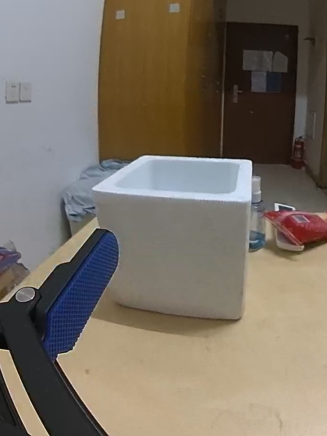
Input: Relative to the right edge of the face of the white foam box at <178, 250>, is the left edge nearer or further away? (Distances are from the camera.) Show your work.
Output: Normal (right, down, forward): x=-0.28, y=0.41, z=-0.87
Result: further away
